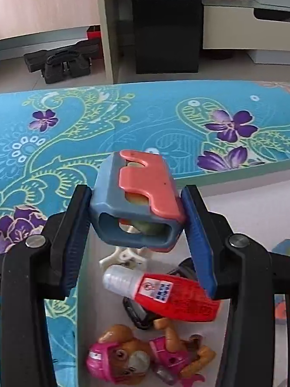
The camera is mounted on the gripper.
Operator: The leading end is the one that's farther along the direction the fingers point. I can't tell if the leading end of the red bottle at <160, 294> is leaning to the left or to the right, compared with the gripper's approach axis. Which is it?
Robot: left
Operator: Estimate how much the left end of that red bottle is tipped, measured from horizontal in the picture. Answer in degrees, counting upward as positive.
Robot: 19
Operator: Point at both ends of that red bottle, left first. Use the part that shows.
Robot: <105, 272> and <217, 311>
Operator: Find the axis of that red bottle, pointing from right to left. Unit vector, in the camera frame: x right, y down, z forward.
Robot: x=-0.91, y=-0.28, z=0.29
